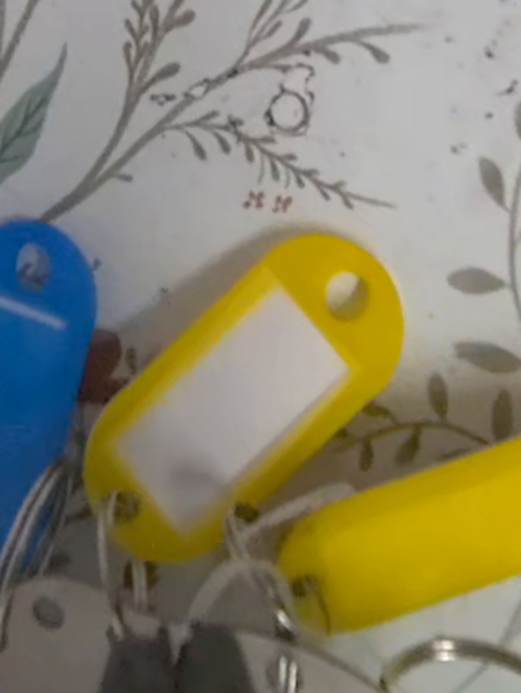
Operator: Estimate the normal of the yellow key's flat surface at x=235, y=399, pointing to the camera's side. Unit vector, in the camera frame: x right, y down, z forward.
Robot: (0.02, 0.27, -0.96)
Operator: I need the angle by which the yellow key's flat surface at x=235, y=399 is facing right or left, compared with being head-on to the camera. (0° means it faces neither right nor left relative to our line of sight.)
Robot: 0°
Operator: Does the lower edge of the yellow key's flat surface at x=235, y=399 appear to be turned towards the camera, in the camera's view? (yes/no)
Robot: no
